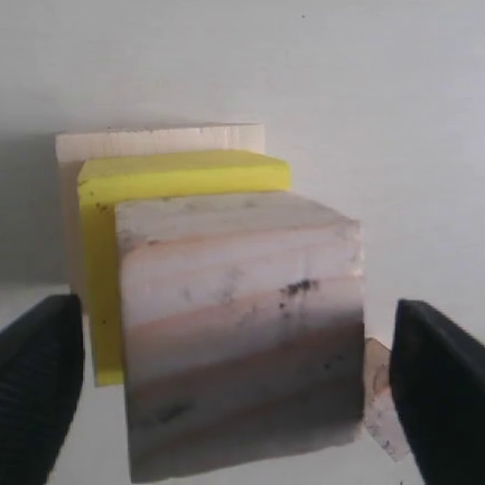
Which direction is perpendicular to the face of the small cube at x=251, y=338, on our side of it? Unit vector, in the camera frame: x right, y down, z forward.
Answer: (0.28, 0.19, -0.94)
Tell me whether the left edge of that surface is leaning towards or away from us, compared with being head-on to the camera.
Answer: towards
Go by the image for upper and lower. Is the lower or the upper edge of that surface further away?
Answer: lower
